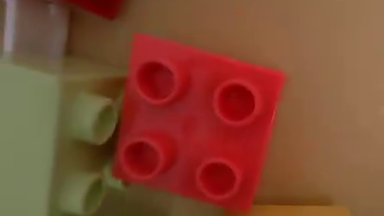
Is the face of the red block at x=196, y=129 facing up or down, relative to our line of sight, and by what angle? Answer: 8° down
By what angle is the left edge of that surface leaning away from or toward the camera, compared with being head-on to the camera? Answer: 16° away from the camera
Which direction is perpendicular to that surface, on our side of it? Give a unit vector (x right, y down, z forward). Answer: (-0.28, 0.07, -0.96)
